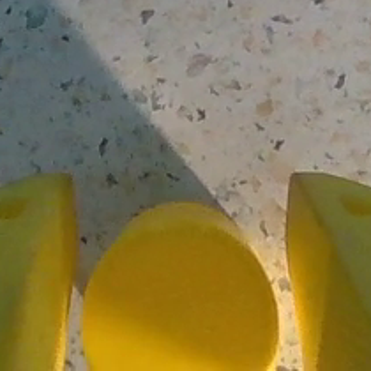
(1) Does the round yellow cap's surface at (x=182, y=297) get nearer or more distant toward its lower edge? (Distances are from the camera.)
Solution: More distant
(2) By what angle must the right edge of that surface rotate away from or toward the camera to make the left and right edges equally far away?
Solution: Turn it toward the camera by 3°
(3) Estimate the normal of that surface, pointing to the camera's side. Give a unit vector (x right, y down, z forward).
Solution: [0.05, 0.17, -0.98]
